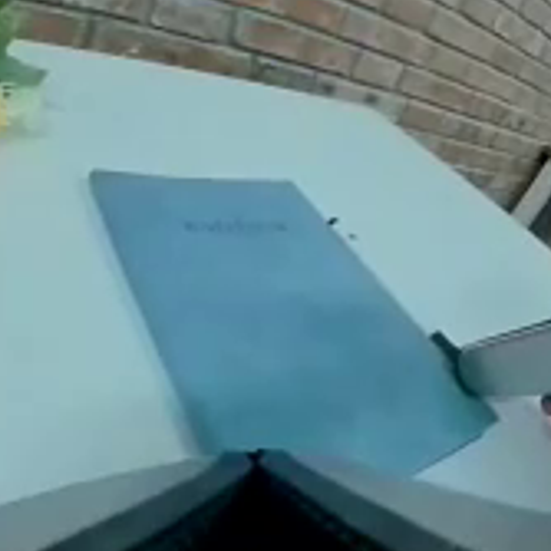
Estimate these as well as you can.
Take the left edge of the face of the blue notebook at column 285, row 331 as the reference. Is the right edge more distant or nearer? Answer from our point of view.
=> more distant
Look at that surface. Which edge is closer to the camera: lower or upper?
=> the lower edge
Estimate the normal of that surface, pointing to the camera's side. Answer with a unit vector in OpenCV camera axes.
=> x=0.38, y=-0.72, z=-0.58
